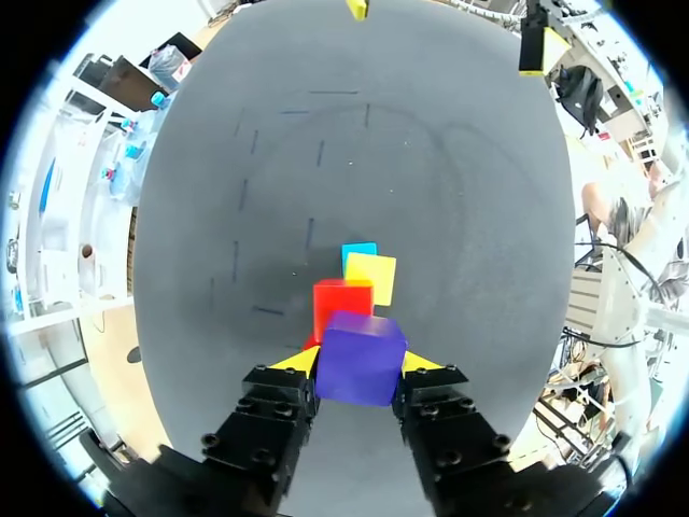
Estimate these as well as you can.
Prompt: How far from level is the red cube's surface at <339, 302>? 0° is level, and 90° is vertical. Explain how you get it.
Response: Normal (right, down, forward): (-0.05, 0.03, -1.00)
Up: (-0.05, 0.01, -1.00)
Result: 1°.

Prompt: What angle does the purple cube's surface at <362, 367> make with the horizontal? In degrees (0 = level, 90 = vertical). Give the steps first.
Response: Normal (right, down, forward): (-0.09, 0.00, -1.00)
Up: (-0.05, 0.01, -1.00)
Result: 3°.

